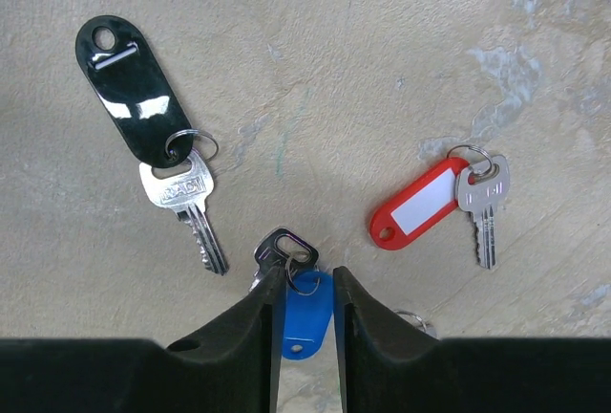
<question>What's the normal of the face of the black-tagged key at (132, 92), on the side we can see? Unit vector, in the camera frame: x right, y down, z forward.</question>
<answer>[0.11, 0.27, -0.96]</answer>
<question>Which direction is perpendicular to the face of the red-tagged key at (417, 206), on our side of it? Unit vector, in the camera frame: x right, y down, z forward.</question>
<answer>[0.20, 0.34, -0.92]</answer>
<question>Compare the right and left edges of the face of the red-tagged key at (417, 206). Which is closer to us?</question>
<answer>The left edge.</answer>
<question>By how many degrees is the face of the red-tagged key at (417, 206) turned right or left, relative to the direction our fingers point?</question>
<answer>Right by 14 deg.</answer>
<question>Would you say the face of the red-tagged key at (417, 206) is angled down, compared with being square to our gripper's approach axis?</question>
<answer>No.</answer>
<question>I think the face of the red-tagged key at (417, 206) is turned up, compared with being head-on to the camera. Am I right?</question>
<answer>No.</answer>
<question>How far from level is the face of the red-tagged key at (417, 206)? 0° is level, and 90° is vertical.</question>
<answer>4 deg.</answer>
